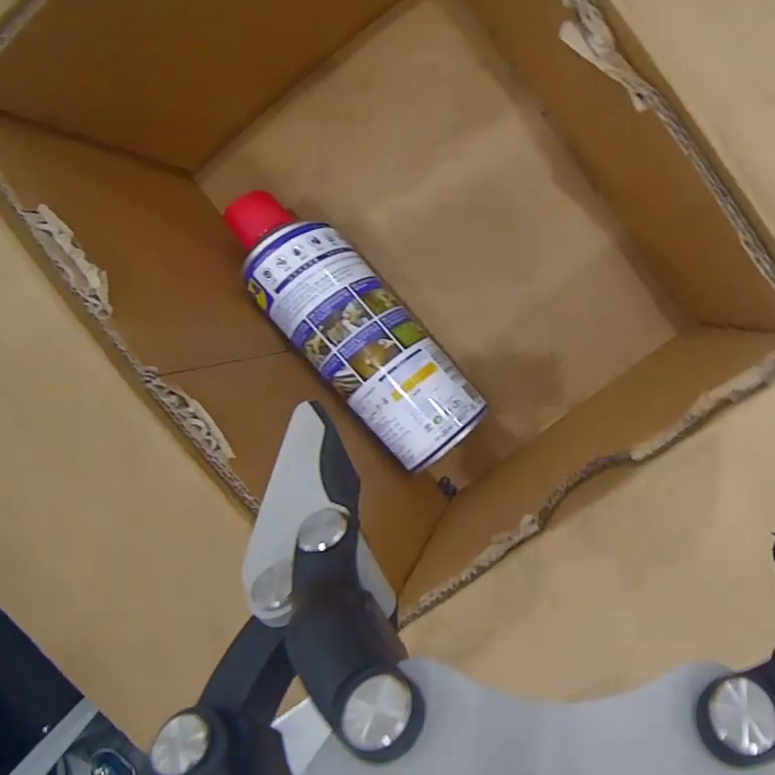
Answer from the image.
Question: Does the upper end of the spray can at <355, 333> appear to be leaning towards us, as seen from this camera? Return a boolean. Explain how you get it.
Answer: Ends: upper <238, 197>; lower <455, 446>
Axis, lower to upper (right, down, forward): (-0.64, -0.76, 0.11)
Result: false

